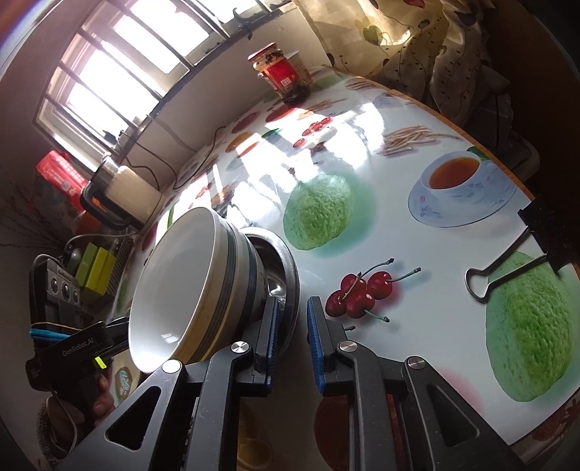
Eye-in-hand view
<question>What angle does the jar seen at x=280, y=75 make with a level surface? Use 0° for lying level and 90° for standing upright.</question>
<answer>87 degrees</answer>
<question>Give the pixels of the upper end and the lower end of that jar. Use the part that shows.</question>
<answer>x=257, y=50 and x=302, y=101</answer>
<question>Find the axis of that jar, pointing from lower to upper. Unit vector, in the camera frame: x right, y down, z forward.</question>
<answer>(-0.59, -0.48, -0.64)</answer>
